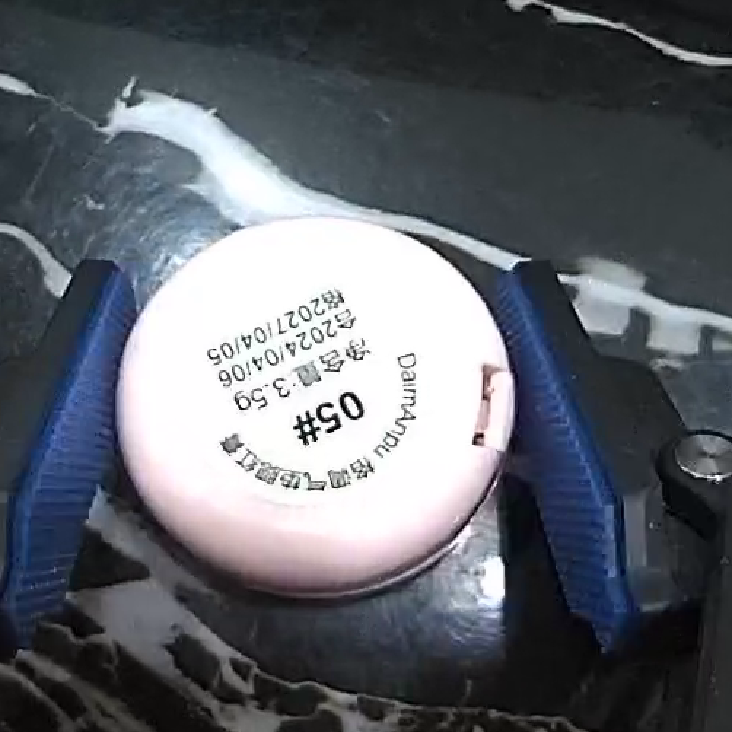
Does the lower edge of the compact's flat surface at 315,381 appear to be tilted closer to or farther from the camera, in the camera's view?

Closer

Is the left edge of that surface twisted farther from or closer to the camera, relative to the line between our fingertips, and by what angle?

Farther by 6 degrees

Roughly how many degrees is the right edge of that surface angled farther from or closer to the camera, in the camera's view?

Closer by 6 degrees

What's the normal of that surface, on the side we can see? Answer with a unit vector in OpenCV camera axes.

[-0.05, -0.32, -0.95]

